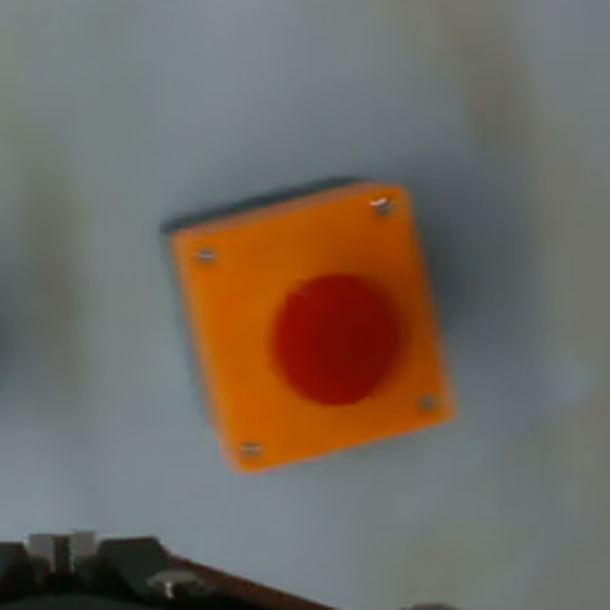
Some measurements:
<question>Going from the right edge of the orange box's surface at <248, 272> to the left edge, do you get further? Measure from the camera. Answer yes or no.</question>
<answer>no</answer>
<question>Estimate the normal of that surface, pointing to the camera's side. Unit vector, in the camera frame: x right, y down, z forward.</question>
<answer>(0.27, 0.11, -0.96)</answer>
